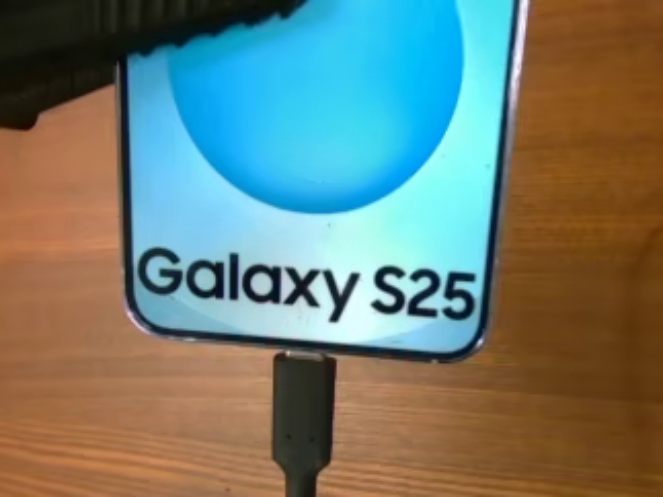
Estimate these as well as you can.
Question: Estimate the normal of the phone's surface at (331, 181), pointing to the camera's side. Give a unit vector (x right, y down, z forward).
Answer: (-0.22, 0.05, -0.97)

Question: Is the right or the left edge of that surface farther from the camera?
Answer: Left.

